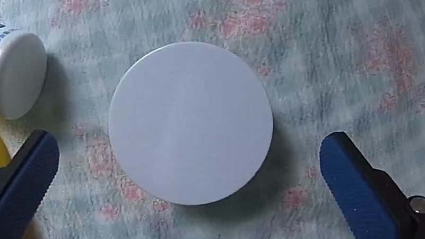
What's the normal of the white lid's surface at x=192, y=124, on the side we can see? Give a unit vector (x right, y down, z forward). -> (-0.01, -0.03, -1.00)
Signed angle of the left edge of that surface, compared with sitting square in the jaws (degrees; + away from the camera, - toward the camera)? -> 5
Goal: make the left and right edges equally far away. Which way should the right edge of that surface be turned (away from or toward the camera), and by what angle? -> Turn it 4° away from the camera
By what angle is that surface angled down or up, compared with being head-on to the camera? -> 1° up
